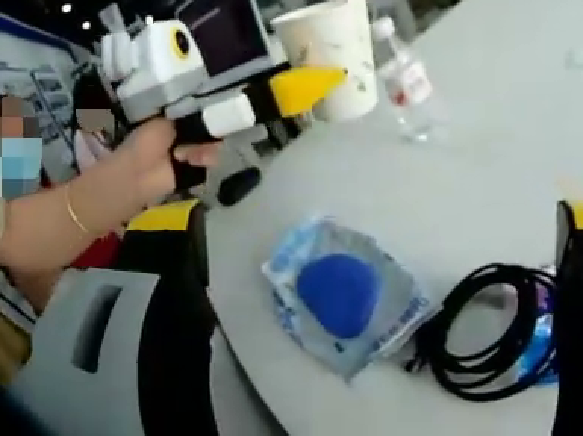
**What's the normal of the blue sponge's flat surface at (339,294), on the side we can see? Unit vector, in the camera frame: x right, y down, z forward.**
x=-0.61, y=-0.56, z=-0.57

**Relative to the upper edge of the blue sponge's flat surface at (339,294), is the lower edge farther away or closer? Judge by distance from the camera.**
Closer

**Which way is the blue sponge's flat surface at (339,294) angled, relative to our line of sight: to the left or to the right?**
To the left

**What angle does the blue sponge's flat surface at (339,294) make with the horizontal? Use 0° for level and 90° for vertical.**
6 deg

